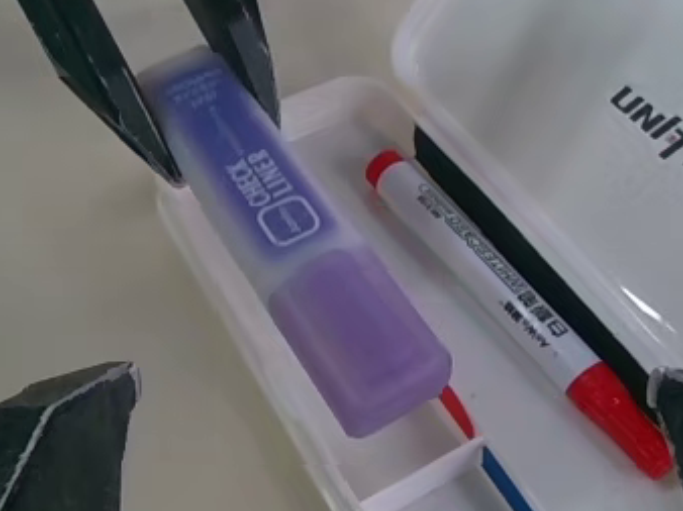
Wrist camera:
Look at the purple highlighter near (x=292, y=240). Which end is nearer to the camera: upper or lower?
Lower.
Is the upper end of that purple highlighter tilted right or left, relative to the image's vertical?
Left.
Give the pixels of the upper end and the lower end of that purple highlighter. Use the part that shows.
(x=167, y=61) and (x=413, y=412)
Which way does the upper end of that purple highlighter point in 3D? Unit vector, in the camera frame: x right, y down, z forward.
x=-0.51, y=-0.70, z=0.49
